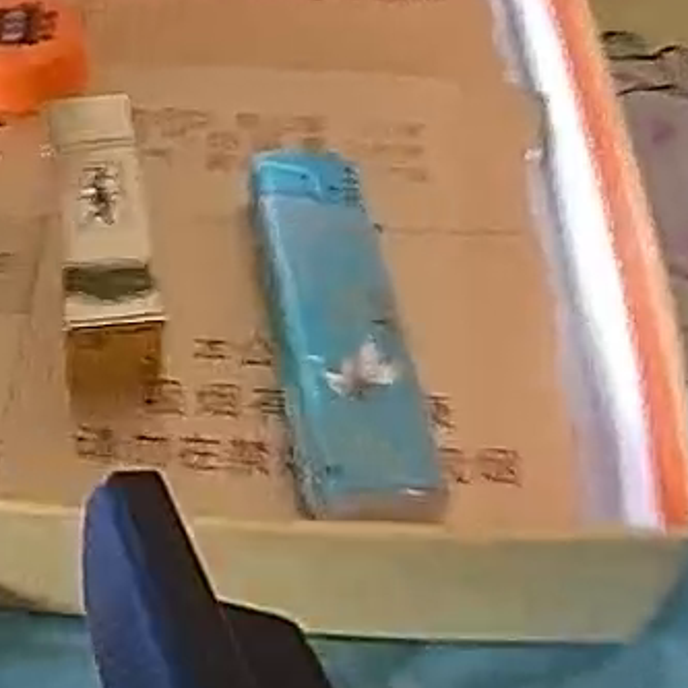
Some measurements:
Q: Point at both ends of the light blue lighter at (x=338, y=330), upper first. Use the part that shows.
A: (x=292, y=143) and (x=378, y=519)
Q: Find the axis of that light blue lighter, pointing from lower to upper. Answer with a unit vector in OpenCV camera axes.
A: [-0.19, -0.78, 0.60]
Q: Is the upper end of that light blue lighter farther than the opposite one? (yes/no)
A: Yes
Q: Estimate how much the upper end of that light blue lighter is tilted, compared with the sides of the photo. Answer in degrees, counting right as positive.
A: -13
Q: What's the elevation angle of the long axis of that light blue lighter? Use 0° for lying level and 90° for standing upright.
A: 3°
